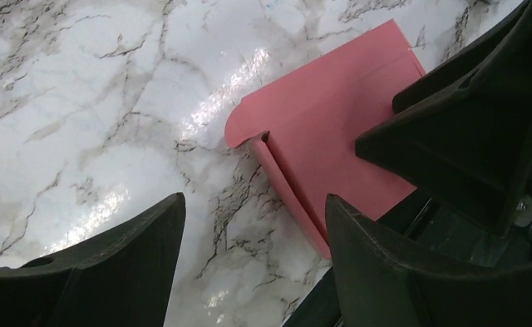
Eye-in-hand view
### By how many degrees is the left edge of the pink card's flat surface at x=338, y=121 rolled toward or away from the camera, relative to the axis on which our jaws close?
toward the camera by 17 deg

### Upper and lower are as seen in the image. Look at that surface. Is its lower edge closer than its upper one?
yep

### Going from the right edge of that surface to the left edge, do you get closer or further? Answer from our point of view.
closer

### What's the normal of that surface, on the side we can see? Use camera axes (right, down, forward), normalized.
[0.28, -0.09, -0.96]

